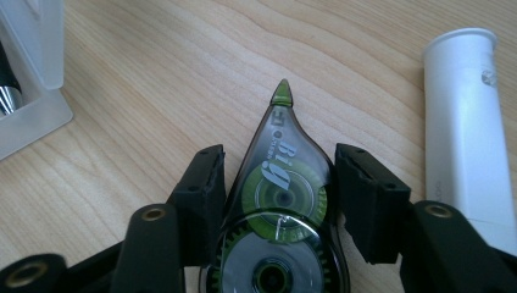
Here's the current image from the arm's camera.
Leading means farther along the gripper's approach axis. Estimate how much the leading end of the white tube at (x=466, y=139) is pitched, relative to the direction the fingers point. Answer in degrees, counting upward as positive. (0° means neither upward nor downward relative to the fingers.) 53
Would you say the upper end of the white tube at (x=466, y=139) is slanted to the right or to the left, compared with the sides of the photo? to the left
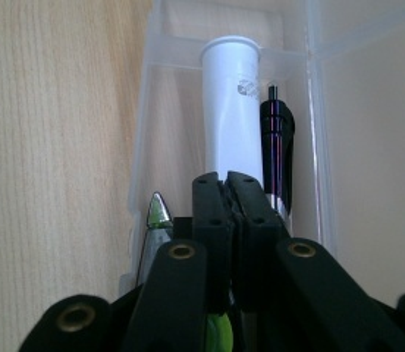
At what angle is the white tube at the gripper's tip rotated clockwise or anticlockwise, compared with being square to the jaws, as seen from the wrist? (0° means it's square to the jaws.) 2° anticlockwise
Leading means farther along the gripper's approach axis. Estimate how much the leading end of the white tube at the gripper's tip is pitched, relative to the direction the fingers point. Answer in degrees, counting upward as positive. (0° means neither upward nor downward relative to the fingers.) 64
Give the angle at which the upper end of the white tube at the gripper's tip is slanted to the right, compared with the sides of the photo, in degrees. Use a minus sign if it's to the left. -2
